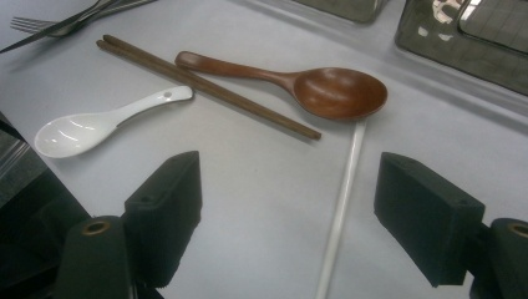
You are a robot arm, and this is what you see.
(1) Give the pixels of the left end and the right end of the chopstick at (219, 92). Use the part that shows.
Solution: (99, 37) and (319, 138)
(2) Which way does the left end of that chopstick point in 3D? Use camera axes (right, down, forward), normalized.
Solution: [-0.83, -0.43, 0.36]
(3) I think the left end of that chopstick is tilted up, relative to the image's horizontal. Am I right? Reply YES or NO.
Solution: YES
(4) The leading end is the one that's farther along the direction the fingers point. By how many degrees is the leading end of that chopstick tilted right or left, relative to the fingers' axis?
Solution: left by 60 deg
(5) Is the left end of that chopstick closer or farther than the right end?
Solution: farther
